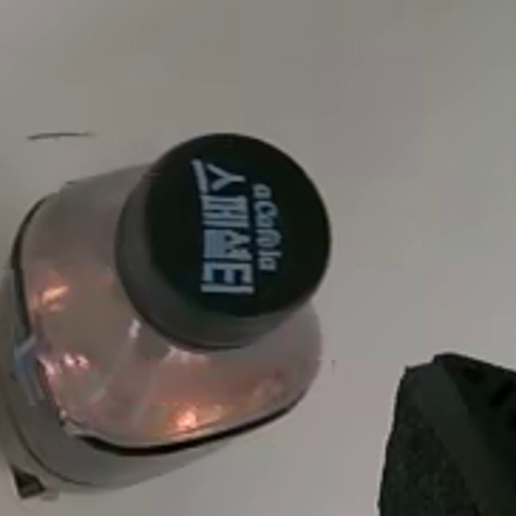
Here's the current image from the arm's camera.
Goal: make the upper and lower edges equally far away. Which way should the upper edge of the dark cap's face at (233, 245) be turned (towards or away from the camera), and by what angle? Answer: turn it 22 degrees towards the camera
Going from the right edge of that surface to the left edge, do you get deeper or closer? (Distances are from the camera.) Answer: closer
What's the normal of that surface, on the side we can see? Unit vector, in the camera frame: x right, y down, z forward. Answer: x=0.27, y=-0.35, z=-0.90
